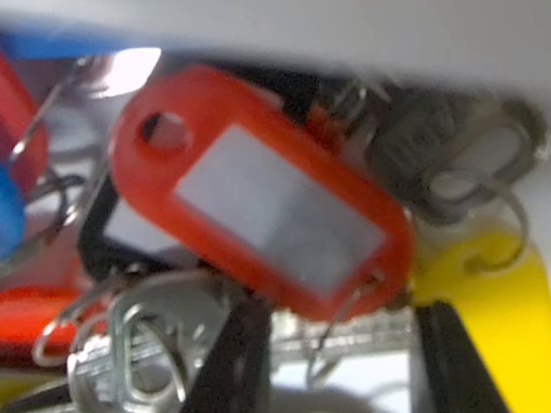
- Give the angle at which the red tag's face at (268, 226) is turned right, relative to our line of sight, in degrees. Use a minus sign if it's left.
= 1
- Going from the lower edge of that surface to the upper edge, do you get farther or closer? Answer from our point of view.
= Closer
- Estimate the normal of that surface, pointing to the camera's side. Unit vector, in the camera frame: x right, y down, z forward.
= [0.03, 0.53, -0.85]
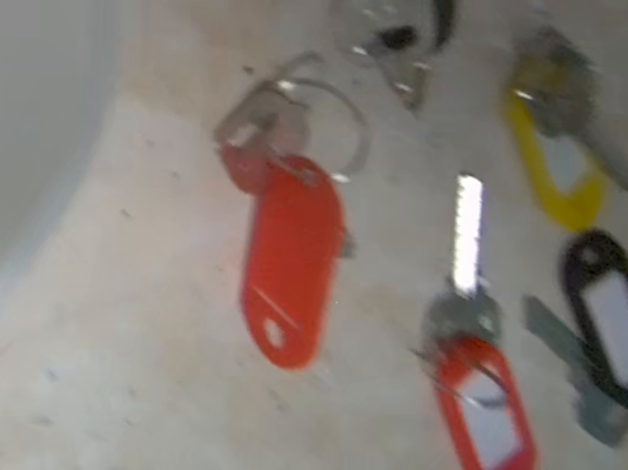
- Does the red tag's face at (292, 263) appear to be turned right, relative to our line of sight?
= Yep
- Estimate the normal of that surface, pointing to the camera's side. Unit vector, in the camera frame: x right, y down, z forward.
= [0.60, 0.43, -0.67]
